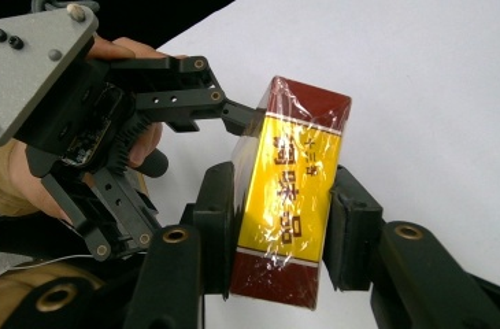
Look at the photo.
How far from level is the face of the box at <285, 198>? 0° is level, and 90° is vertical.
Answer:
28 deg
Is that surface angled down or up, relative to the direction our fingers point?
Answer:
Up
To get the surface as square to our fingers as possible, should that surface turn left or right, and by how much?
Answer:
Turn it 2 deg left
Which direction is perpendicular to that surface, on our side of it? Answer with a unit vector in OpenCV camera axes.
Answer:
(0.05, -0.13, -0.99)
